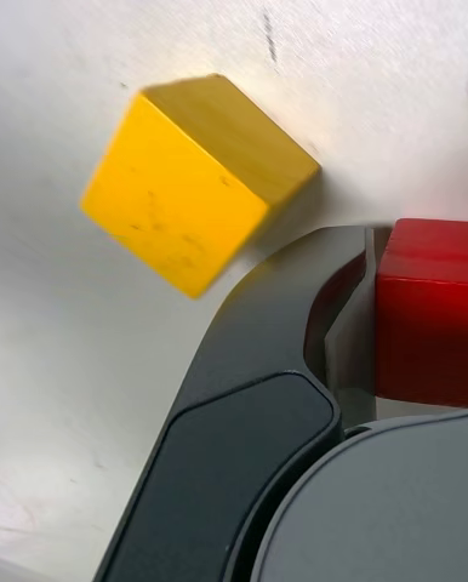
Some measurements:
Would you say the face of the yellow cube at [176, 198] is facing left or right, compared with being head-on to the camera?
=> left
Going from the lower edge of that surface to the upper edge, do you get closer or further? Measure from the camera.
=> closer
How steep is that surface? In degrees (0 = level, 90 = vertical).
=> 1°
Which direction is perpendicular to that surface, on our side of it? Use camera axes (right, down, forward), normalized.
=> (-0.43, 0.46, -0.78)
